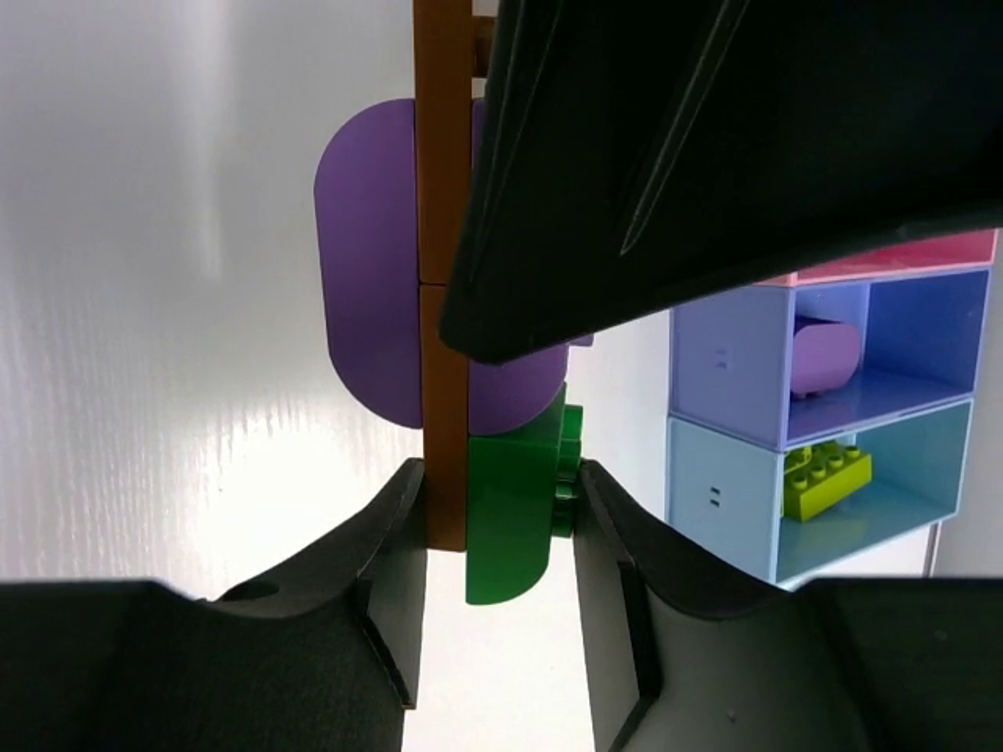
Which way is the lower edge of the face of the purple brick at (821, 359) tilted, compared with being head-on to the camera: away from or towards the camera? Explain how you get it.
Normal (right, down, forward): [0.44, 0.21, -0.87]
Result: Away.
